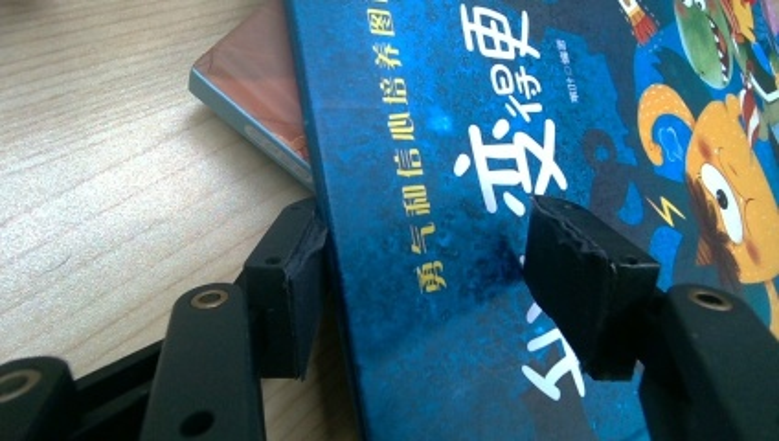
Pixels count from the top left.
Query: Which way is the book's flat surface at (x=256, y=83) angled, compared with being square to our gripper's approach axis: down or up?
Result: up
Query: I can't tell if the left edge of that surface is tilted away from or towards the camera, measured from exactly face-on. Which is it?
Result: towards
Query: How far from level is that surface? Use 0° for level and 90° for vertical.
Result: 1 degree
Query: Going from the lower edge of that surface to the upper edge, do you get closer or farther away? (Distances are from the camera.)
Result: farther away
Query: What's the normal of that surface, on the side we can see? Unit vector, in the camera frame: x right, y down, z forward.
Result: (0.43, -0.19, -0.89)
